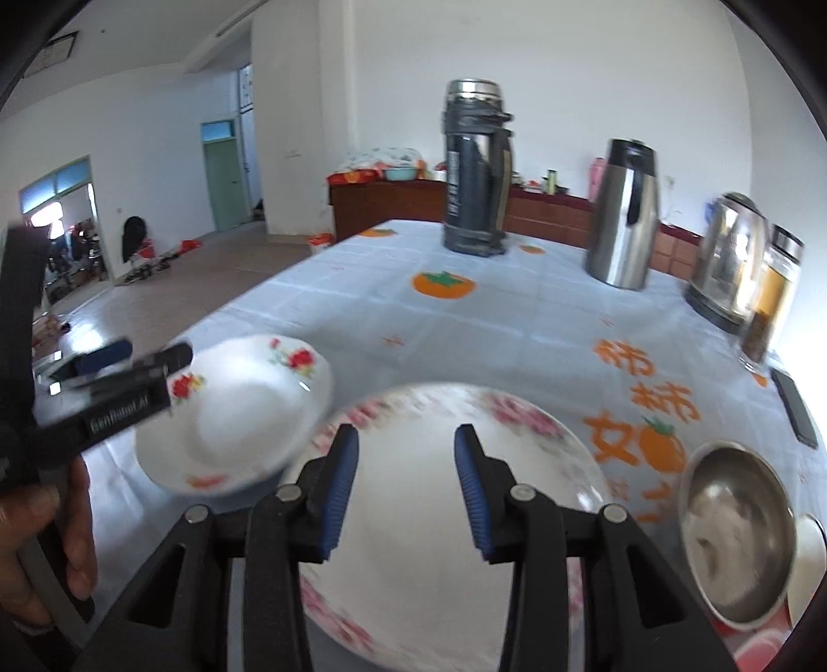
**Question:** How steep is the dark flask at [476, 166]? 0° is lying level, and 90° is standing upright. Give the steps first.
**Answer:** Ends: upper [478, 79]; lower [470, 256]
Axis, lower to upper (right, down, forward): (0.01, -0.85, -0.53)
Up: (-0.01, -0.85, -0.53)
Result: 89°.

